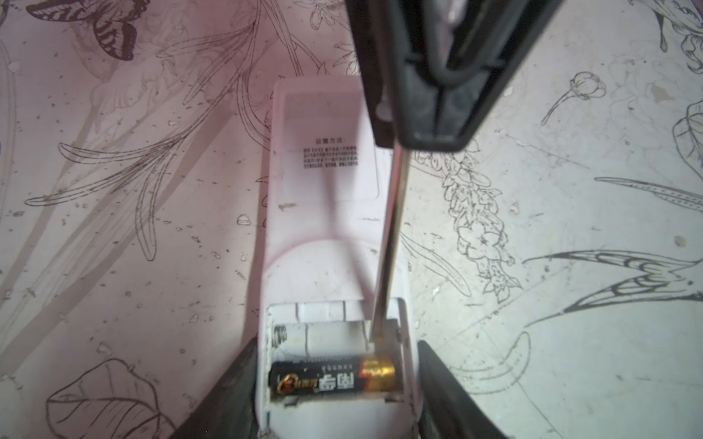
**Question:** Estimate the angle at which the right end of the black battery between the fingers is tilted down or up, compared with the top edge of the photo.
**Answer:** up by 3°

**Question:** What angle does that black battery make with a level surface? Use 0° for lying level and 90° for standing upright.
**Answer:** 3°

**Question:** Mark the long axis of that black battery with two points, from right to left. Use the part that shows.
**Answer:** 398,373 and 268,380

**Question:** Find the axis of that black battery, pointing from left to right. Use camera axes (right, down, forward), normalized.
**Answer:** x=0.99, y=-0.01, z=0.12

